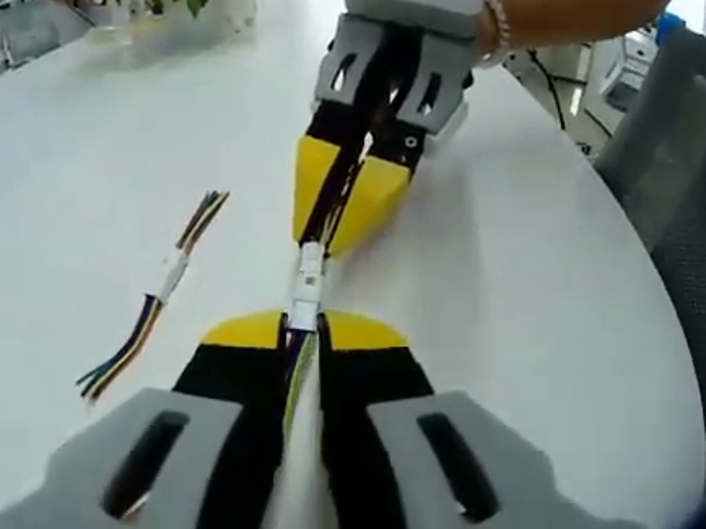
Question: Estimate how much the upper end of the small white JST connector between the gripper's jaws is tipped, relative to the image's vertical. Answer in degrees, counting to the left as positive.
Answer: -8

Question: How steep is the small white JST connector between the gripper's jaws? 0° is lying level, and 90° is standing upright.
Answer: 4 degrees.

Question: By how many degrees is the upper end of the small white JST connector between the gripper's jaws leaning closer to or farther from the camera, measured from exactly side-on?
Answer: 32 degrees farther.

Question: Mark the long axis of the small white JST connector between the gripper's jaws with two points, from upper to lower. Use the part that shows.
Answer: 314,244 and 302,330

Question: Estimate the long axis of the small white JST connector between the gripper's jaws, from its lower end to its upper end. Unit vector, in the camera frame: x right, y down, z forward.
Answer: [0.02, -0.81, 0.59]

